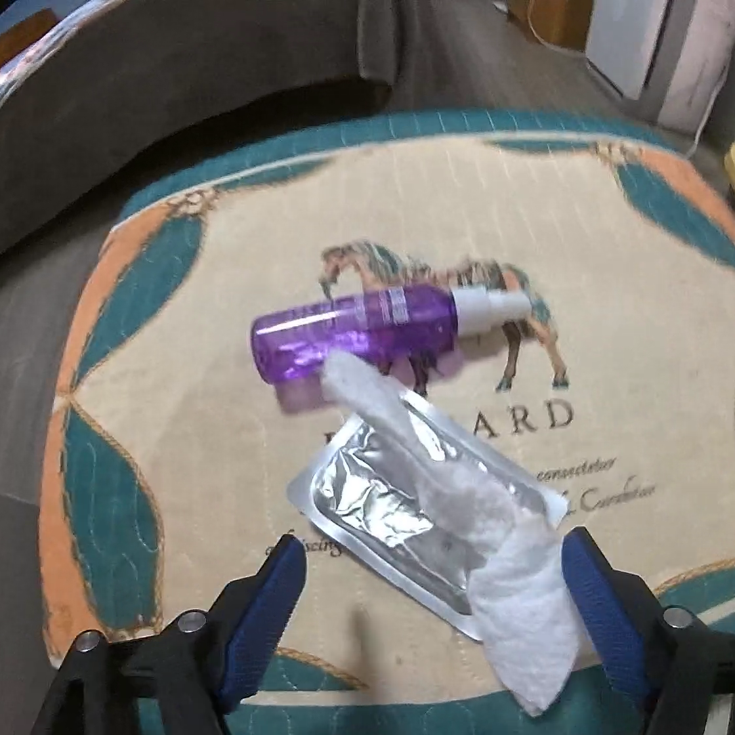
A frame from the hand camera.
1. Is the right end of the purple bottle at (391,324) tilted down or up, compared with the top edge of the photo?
up
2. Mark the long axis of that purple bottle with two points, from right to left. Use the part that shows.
(531,306) and (252,352)
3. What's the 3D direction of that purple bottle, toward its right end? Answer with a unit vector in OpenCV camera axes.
x=0.98, y=-0.18, z=0.04
